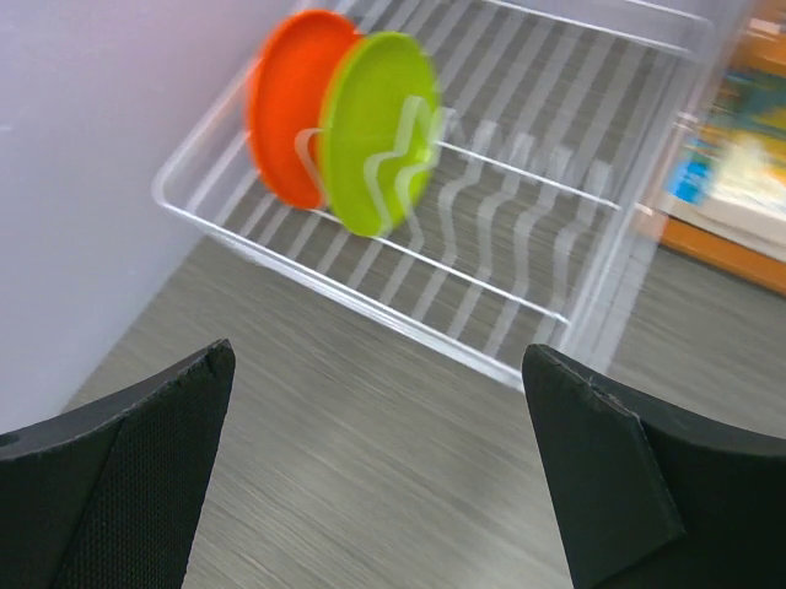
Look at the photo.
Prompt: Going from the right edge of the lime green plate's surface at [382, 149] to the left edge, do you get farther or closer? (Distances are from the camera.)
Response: Closer.

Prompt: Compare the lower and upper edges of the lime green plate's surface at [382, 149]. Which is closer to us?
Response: The upper edge.

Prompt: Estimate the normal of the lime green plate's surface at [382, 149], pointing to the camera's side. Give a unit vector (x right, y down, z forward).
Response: x=0.77, y=0.29, z=-0.56

